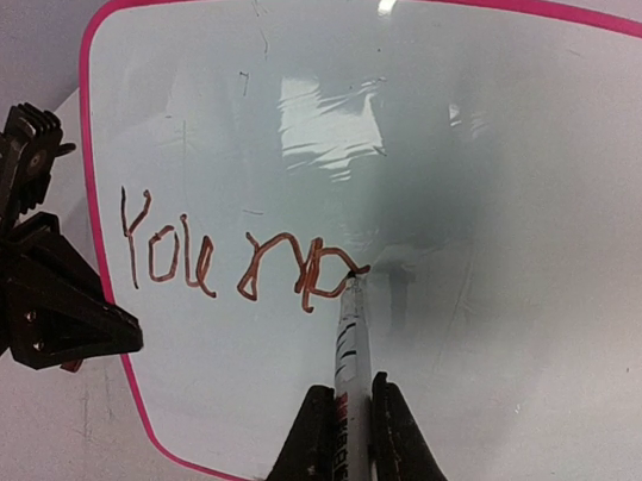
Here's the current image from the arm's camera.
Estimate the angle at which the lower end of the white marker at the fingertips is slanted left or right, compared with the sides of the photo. 0 degrees
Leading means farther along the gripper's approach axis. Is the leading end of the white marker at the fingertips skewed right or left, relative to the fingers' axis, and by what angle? 0 degrees
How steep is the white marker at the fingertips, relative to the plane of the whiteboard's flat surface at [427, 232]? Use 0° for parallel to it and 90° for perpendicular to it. 79 degrees
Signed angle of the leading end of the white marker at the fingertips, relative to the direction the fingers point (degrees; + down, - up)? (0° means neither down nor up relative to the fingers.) 17
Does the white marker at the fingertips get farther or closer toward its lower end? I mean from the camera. closer
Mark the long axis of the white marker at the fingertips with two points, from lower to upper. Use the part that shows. [353, 480] and [353, 274]
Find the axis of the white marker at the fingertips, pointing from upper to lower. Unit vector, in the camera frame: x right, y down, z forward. x=-0.08, y=0.27, z=-0.96
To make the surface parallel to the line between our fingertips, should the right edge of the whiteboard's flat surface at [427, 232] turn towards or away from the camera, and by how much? turn it 8 degrees away from the camera
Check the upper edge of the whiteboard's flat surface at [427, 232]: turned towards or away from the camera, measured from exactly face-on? towards the camera
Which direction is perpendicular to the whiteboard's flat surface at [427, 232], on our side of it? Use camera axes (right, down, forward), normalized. x=-0.21, y=0.40, z=-0.89
